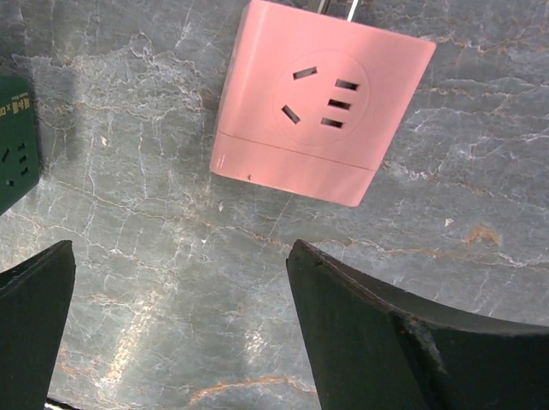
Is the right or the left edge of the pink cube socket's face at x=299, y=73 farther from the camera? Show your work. Normal (right, down, forward): (0.12, 0.42, -0.90)
Result: The right edge.
